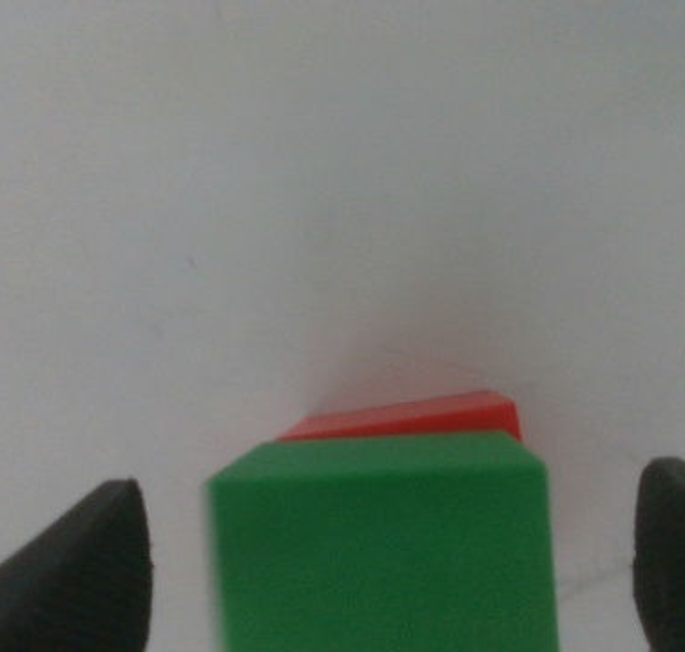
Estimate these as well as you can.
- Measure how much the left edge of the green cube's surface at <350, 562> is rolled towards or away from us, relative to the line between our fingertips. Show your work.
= Normal (right, down, forward): (-0.08, -0.05, -1.00)
Line between the fingertips: (1.00, -0.05, -0.05)
Result: 2° away from us
